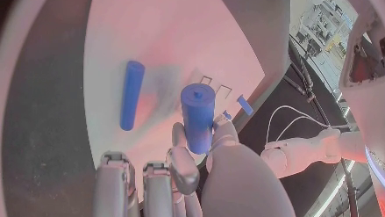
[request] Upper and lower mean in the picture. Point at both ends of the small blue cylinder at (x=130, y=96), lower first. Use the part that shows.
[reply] (x=125, y=130) and (x=137, y=61)
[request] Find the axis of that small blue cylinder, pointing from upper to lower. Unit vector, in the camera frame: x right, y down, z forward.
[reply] x=-0.47, y=0.77, z=0.44
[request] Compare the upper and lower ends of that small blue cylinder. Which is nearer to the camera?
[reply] upper
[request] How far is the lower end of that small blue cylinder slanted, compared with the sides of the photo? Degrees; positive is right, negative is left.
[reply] -10
